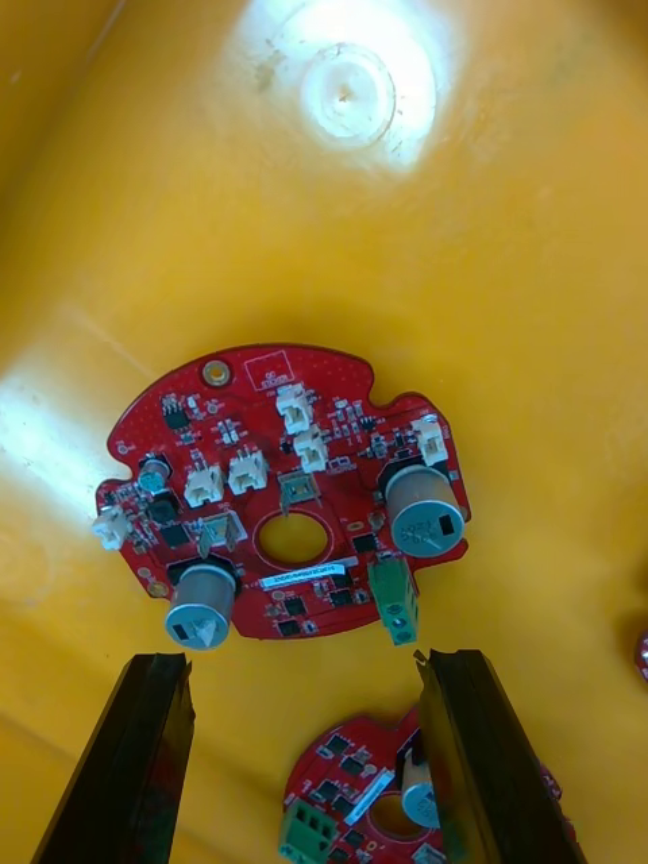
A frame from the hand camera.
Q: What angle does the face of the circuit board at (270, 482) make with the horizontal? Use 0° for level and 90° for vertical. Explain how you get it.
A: Normal (right, down, forward): x=0.01, y=0.48, z=-0.88
Up: x=-0.03, y=0.35, z=-0.94
Result: 9°
